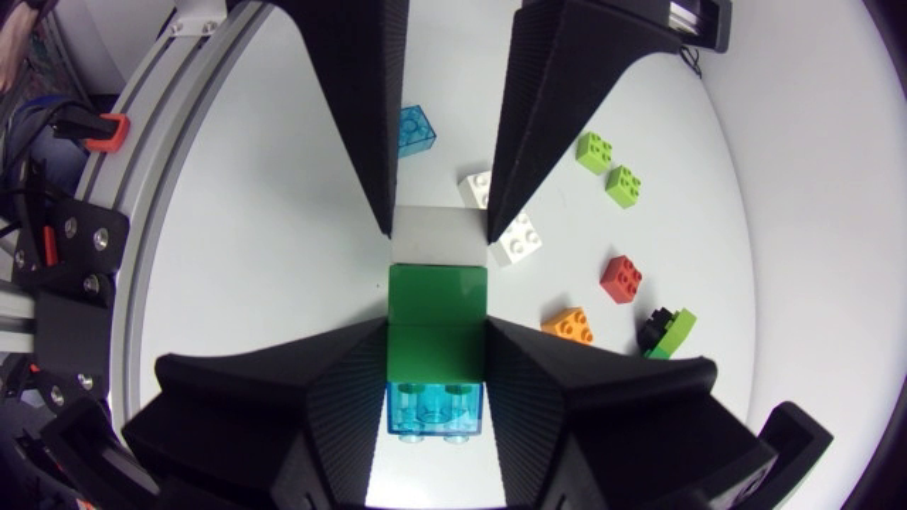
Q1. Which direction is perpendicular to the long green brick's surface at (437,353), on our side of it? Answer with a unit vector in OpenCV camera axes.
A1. x=0.07, y=-0.14, z=-0.99

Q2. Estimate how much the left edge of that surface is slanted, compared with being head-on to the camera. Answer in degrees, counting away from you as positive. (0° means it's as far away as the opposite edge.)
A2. -1

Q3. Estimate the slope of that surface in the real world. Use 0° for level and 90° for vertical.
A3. 16 deg.

